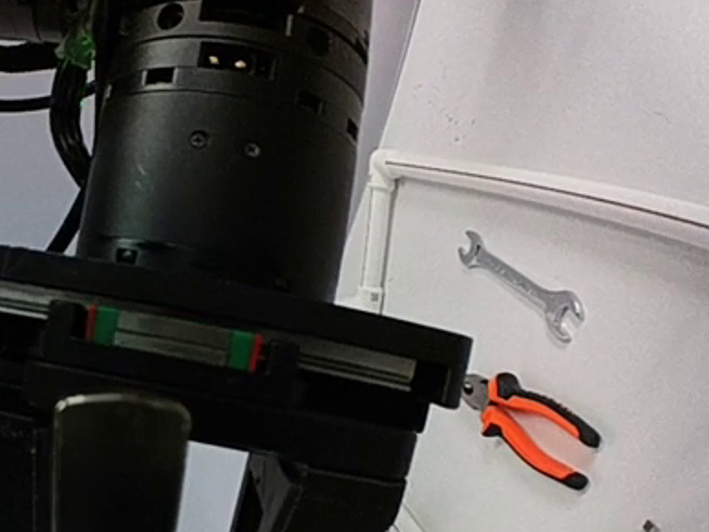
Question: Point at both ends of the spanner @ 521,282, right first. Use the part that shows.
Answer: 581,323 and 459,244

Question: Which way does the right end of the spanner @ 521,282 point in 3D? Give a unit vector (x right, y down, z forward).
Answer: x=0.39, y=0.32, z=-0.87

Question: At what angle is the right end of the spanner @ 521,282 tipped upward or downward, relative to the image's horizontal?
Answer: 33 deg down

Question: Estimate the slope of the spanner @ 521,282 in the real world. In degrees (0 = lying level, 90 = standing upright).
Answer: 0 deg

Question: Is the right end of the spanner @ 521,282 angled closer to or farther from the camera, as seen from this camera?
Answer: Closer

